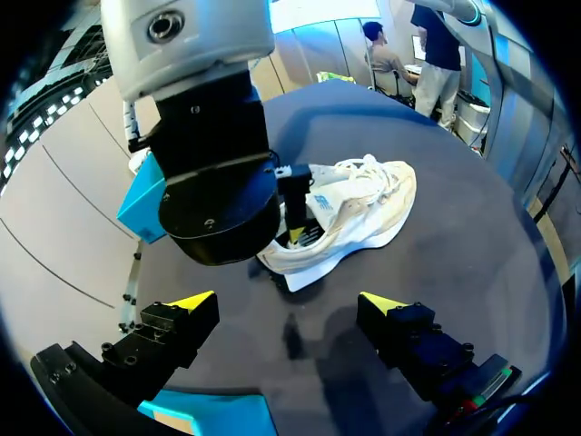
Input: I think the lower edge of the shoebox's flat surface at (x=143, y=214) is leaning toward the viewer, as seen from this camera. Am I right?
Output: No
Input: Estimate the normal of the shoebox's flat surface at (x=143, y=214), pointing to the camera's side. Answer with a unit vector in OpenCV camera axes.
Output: x=0.29, y=0.72, z=-0.63
